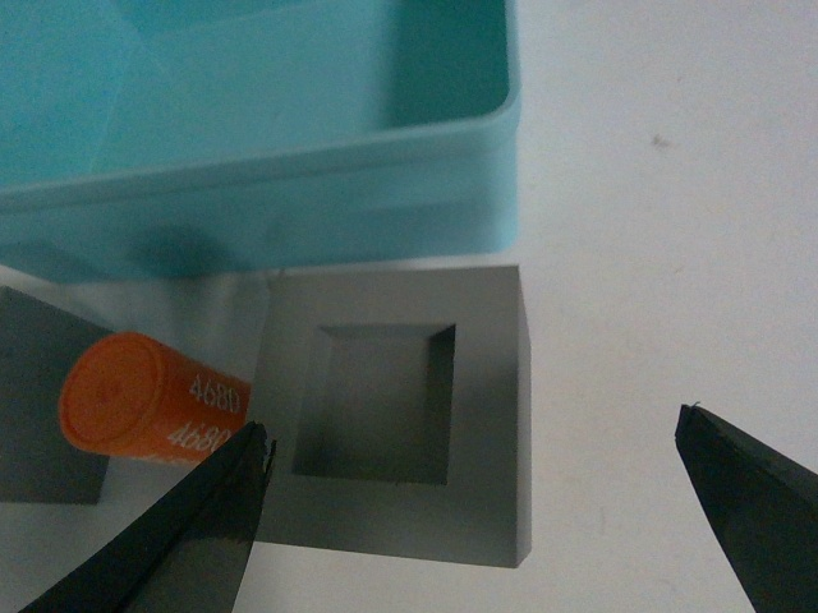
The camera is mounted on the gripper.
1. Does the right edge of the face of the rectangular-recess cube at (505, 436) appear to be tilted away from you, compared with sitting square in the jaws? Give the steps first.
Normal (right, down, forward): [-0.27, -0.42, -0.87]
Line between the fingertips: [1.00, 0.02, 0.00]
Result: Nope.
